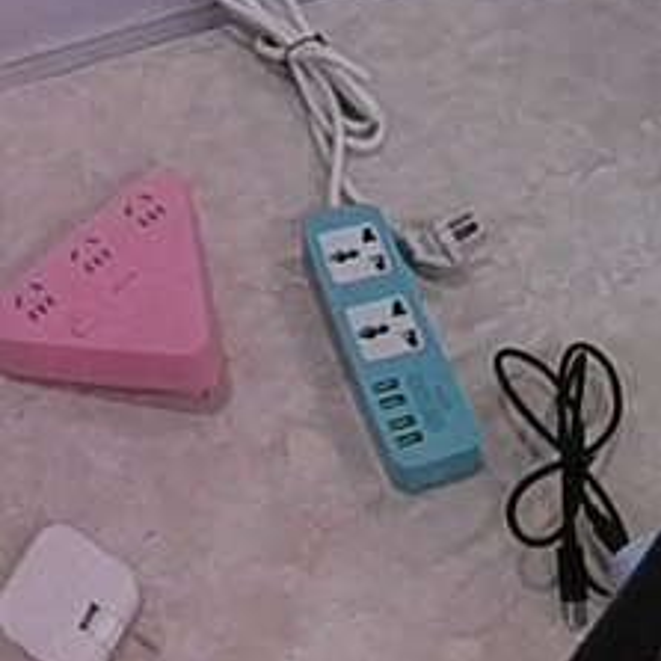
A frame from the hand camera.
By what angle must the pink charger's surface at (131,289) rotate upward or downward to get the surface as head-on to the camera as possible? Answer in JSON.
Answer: {"turn": "down", "degrees": 42}
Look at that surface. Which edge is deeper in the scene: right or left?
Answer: the left edge
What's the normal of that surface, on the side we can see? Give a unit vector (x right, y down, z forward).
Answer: x=-0.14, y=-0.61, z=-0.78
